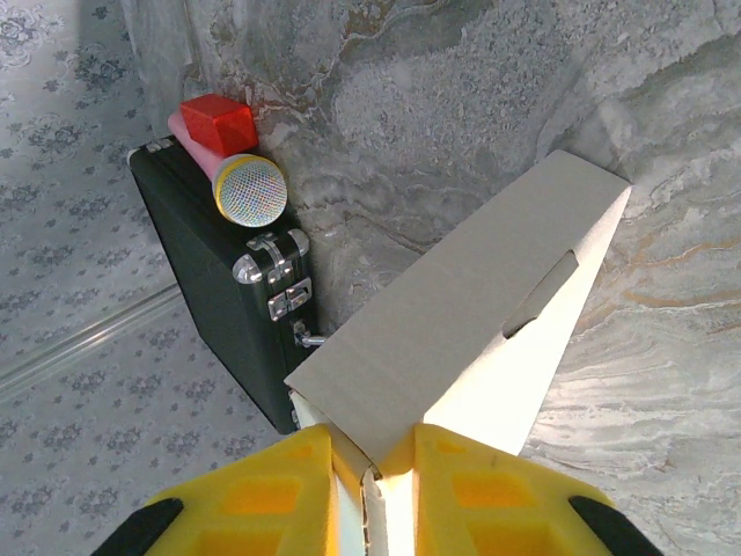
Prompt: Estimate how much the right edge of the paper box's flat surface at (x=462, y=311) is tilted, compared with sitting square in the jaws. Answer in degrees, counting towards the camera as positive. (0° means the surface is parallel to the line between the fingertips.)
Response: -3

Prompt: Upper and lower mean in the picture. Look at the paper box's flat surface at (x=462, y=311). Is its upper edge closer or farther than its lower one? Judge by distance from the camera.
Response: Farther.

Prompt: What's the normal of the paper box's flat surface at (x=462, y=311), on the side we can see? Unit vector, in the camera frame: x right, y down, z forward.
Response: (0.03, -0.66, -0.75)

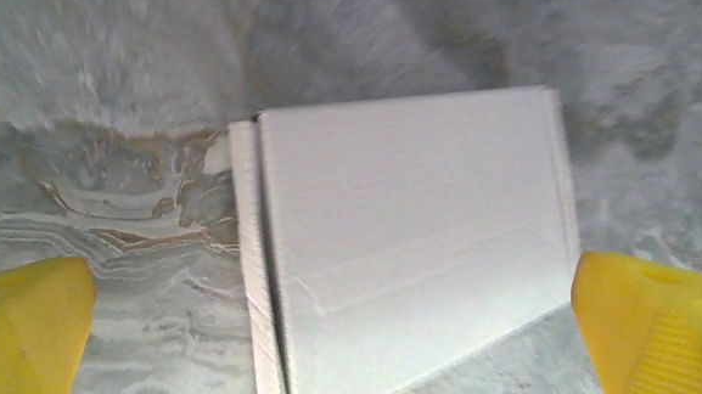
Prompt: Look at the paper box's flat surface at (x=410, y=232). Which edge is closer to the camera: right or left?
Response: The left edge.

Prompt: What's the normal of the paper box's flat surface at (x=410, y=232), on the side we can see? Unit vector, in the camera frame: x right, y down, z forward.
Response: (0.57, 0.06, -0.82)

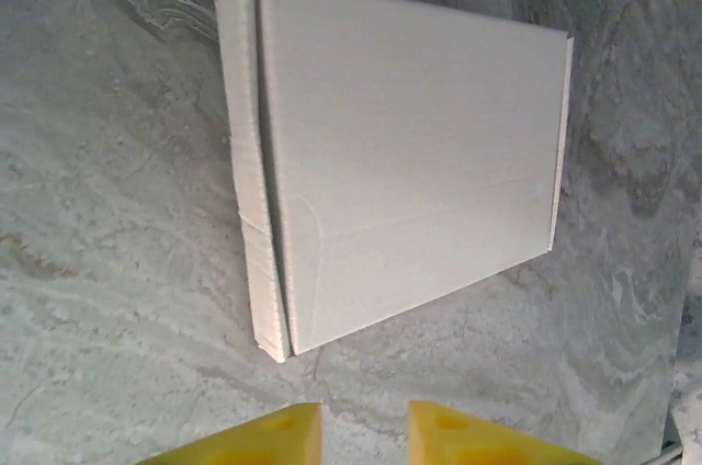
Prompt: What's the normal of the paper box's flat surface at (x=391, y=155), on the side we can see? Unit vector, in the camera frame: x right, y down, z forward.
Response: (0.63, 0.14, -0.77)

